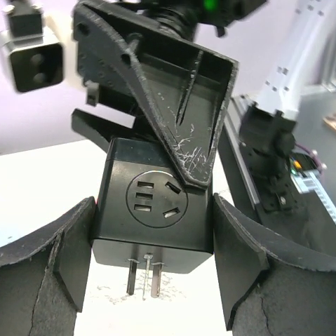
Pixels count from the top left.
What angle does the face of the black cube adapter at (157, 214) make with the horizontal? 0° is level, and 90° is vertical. 23°.
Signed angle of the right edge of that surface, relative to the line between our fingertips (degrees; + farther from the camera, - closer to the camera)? 6
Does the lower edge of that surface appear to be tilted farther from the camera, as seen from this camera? Nope.
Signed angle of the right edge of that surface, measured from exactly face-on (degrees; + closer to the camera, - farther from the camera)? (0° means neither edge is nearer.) -6
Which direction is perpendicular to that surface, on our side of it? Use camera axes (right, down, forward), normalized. (0.13, -0.51, -0.85)
